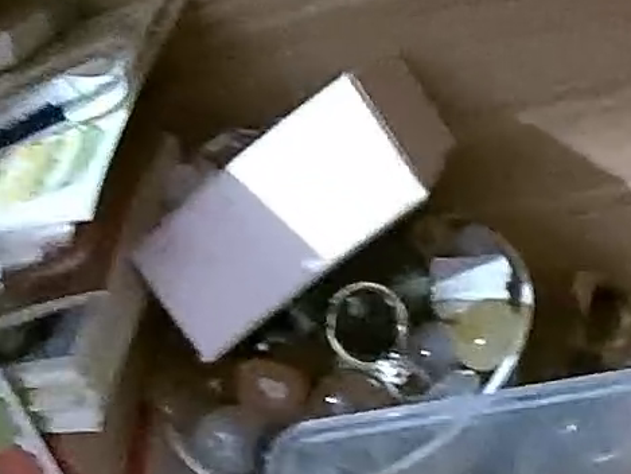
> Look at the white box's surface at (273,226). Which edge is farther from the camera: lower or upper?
lower
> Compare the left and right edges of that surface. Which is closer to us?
right
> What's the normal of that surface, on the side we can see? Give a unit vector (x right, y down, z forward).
(-0.21, 0.31, -0.93)
